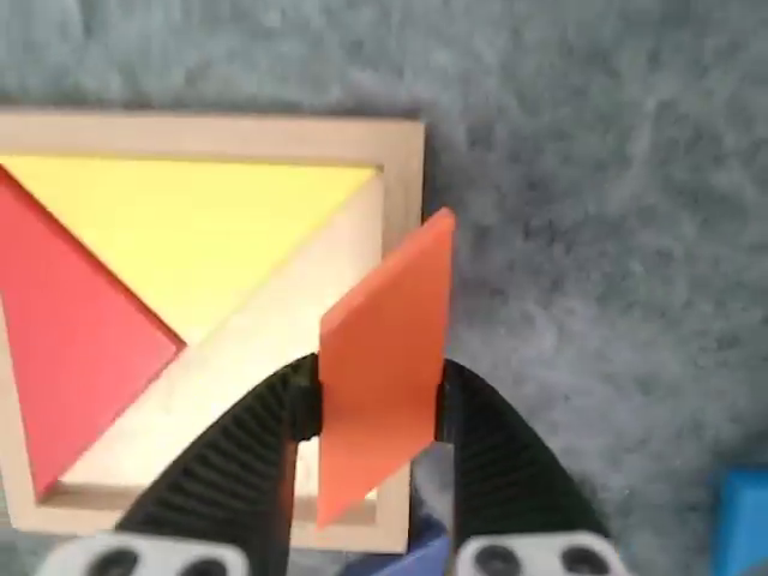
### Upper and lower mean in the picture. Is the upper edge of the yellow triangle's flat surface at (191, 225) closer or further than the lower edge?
Closer

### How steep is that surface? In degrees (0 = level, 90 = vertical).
1 degree

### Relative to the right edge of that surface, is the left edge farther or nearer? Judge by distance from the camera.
Farther

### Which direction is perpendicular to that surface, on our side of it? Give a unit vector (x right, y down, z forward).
[-0.07, 0.25, -0.96]

